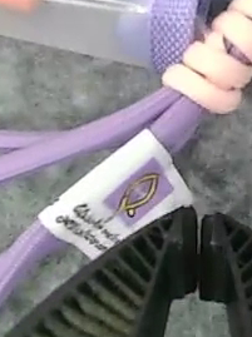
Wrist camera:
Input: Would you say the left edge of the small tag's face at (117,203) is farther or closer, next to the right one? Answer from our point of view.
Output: closer
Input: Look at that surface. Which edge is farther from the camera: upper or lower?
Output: lower
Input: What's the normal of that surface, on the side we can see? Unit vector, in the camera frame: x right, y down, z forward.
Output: x=0.22, y=0.67, z=-0.71
